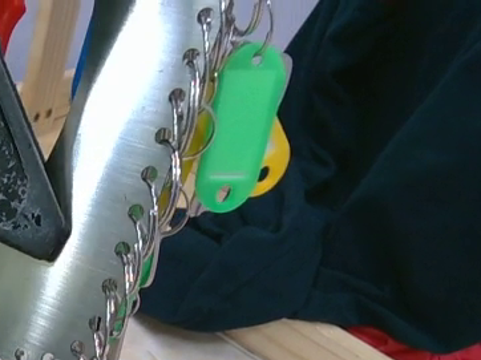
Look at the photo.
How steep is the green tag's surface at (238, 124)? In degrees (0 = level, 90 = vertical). 84°
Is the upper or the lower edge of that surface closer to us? the upper edge
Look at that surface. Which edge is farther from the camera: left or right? the right edge
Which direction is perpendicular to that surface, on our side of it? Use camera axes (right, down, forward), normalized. [0.25, 0.40, -0.88]
